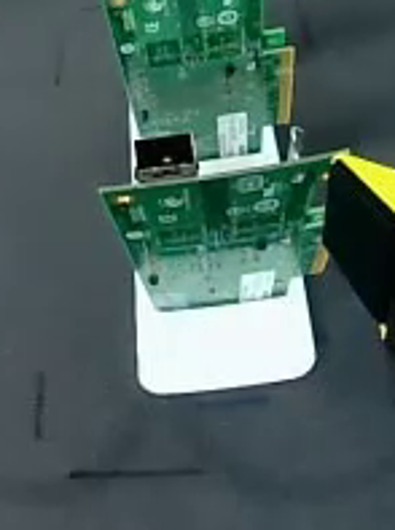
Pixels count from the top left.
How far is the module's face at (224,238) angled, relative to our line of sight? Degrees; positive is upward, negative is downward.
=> -68
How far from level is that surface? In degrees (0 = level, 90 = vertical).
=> 90°.
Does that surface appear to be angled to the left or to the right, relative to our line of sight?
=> Right.
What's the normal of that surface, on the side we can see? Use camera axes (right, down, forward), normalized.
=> [0.10, 0.94, -0.33]
